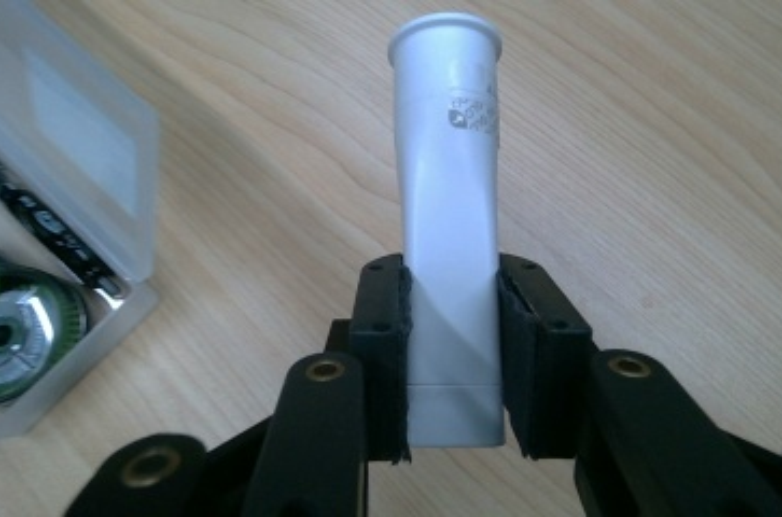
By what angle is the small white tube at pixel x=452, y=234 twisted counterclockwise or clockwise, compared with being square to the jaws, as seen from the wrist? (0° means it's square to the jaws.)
2 degrees counterclockwise

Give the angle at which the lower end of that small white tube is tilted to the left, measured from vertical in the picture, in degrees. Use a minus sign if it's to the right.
-2

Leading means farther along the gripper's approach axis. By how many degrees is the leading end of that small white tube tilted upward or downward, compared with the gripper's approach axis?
64 degrees upward

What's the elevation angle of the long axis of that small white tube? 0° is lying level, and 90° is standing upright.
8 degrees

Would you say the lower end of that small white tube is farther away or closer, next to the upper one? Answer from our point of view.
closer

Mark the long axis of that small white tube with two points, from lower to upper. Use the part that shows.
x=460, y=447 and x=443, y=13

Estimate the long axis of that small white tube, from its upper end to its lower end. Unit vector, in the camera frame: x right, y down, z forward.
x=0.02, y=0.99, z=-0.14

